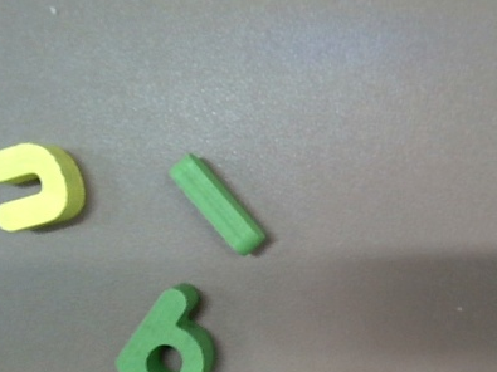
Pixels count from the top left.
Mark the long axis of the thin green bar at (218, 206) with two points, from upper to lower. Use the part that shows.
(178, 161) and (256, 248)

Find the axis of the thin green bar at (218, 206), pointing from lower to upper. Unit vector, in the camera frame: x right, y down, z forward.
[-0.63, -0.74, 0.24]

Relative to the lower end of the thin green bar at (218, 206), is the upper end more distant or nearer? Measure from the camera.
More distant.

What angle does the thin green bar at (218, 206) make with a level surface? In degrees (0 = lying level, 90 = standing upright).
0°.

